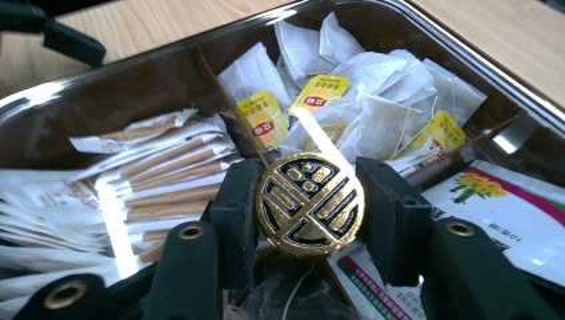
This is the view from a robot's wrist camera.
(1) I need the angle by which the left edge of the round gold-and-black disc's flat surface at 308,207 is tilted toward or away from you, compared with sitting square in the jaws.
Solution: Away by 4°
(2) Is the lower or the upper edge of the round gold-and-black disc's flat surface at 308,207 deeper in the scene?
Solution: Upper
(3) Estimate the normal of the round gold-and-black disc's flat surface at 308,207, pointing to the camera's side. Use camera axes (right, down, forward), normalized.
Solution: (-0.06, -0.52, -0.85)
